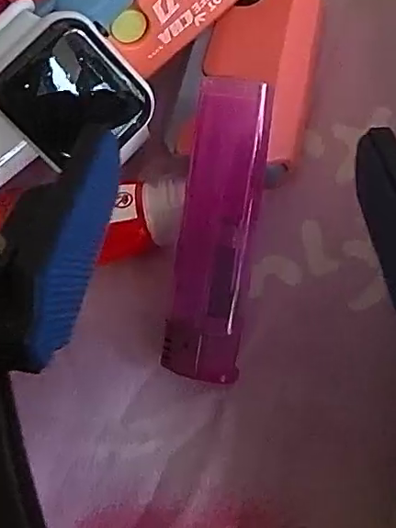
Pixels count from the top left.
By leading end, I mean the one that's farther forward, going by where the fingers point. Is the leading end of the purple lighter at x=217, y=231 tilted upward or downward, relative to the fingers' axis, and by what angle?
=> 56° up
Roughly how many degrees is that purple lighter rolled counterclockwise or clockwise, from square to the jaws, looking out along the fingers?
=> 10° CW
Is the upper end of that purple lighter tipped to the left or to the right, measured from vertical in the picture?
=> Right
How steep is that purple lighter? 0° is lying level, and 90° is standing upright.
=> 18°
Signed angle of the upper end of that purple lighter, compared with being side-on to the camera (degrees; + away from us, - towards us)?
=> -5
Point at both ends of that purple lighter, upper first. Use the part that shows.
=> x=239, y=79 and x=193, y=381
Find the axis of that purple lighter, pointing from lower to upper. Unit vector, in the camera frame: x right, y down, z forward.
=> (0.15, -0.98, -0.15)
